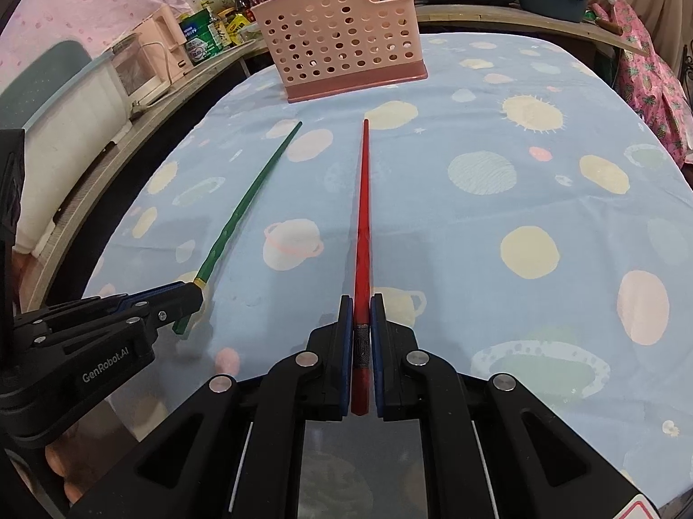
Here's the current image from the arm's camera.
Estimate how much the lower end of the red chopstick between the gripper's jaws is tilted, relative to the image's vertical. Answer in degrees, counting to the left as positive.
1
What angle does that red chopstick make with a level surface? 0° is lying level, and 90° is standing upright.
8 deg
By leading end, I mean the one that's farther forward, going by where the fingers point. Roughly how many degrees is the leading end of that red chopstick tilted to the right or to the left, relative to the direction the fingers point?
1 deg right
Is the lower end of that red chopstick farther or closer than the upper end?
Closer
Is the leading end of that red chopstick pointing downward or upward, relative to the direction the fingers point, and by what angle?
30 deg up
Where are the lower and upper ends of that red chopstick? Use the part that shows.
(360, 415) and (365, 118)
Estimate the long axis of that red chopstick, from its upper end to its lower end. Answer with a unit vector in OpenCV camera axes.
x=-0.05, y=0.76, z=-0.65
